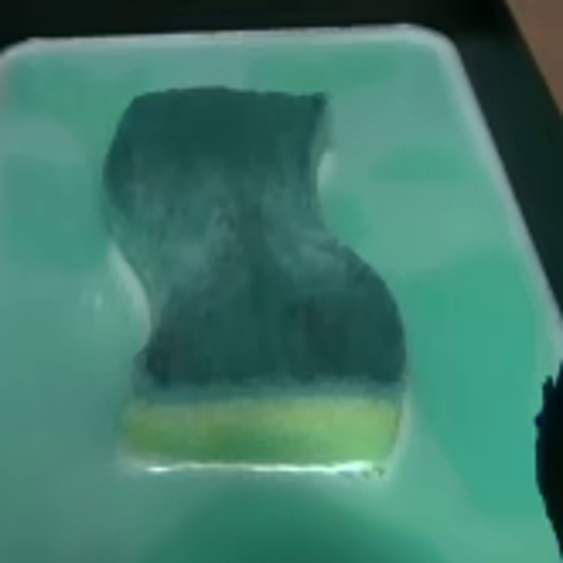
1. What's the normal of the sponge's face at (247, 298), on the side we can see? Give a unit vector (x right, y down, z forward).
(0.02, -0.67, -0.74)
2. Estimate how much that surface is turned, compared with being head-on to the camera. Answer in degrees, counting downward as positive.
-41
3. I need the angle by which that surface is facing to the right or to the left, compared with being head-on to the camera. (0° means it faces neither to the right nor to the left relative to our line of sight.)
0 deg
